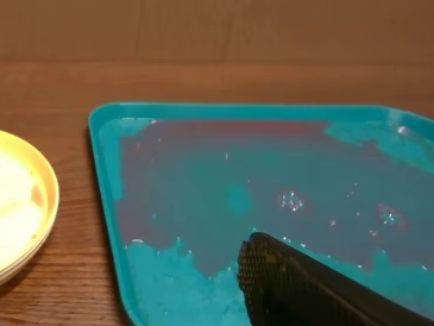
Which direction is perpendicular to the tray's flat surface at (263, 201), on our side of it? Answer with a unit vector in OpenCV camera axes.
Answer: (0.24, -0.79, -0.56)
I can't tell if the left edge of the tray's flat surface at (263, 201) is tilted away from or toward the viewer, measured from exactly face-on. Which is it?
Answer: toward the viewer
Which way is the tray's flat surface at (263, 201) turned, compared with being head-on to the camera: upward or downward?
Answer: upward
